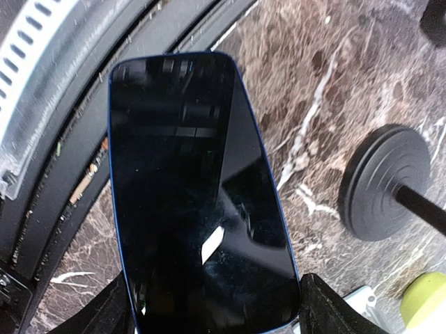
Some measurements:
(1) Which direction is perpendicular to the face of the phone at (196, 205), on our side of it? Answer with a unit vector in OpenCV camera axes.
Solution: x=0.15, y=-0.34, z=-0.93
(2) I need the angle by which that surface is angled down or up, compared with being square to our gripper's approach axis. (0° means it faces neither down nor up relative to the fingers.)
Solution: Up by 45°.
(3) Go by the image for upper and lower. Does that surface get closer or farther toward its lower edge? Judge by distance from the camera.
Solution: Closer.
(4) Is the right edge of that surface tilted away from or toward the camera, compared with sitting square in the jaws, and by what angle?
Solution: Away from the camera by 7°.
